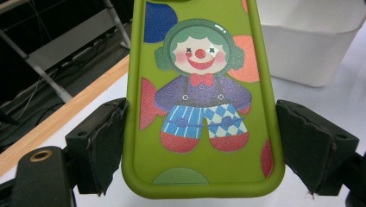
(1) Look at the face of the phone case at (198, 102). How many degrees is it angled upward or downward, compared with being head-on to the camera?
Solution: 18 degrees upward.
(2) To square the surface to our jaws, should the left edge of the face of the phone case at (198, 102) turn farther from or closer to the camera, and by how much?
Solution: Turn it 2 degrees farther from the camera.
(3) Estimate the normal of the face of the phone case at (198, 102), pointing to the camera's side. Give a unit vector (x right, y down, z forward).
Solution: [0.03, -0.30, -0.95]
